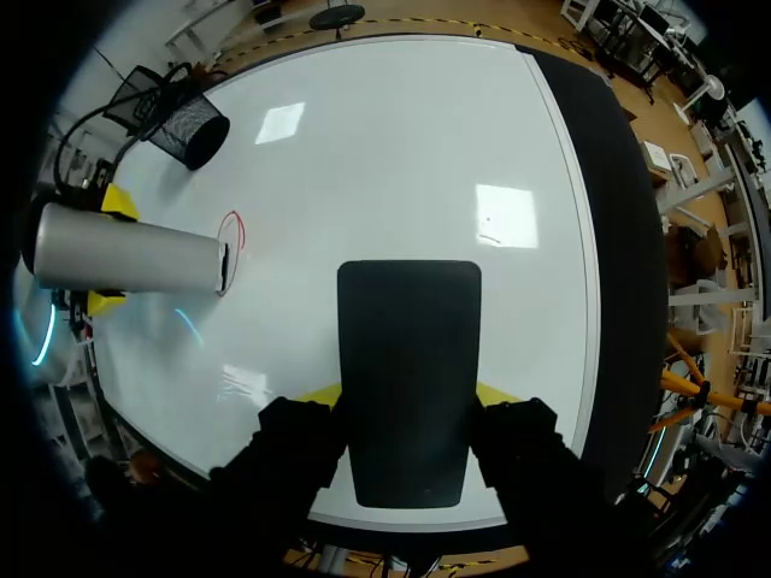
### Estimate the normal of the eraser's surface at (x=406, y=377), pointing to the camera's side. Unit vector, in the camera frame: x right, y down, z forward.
[-0.07, 0.00, -1.00]

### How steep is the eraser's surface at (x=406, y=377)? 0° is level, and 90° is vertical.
5°.

